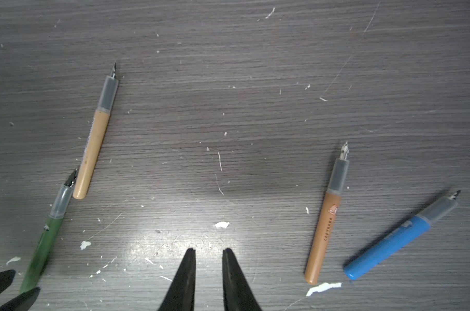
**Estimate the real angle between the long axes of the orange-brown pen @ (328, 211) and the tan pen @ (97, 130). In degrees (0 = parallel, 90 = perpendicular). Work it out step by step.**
Ends: upper (346, 142); lower (309, 284)
Axis, lower to upper (right, down, forward): (0.25, -0.97, 0.02)
Other ends: upper (116, 63); lower (78, 199)
Other axis, lower to upper: (0.30, -0.95, 0.03)
Result: 3 degrees

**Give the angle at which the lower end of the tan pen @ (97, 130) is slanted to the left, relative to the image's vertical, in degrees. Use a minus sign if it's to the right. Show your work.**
Ends: lower (78, 199); upper (116, 63)
Result: 16

